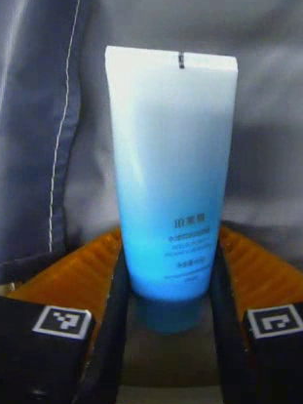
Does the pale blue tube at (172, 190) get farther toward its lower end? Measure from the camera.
yes

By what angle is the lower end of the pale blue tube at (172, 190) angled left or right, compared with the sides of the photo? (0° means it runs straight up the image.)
2 degrees left

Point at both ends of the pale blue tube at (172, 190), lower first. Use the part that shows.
(168, 332) and (176, 46)

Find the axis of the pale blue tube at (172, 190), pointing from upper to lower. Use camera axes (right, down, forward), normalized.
[0.01, 0.81, 0.58]

